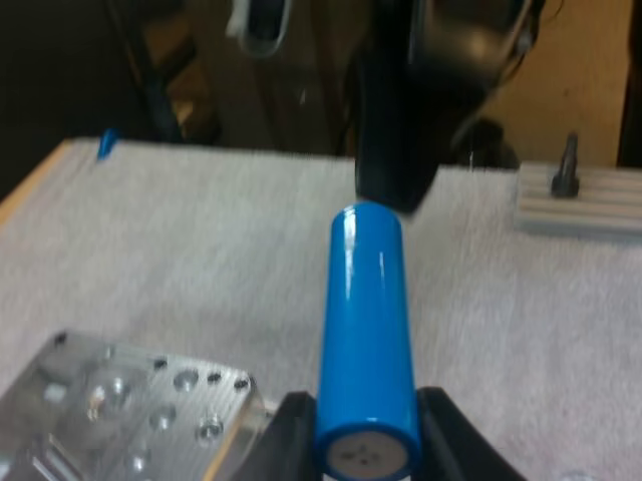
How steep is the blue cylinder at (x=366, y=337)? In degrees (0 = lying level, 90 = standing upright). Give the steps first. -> Ends: upper (x=366, y=203); lower (x=367, y=480)
Axis, lower to upper (right, down, forward): (0.06, -0.63, 0.77)
Up: (-0.15, -0.73, -0.67)
Result: 4 deg
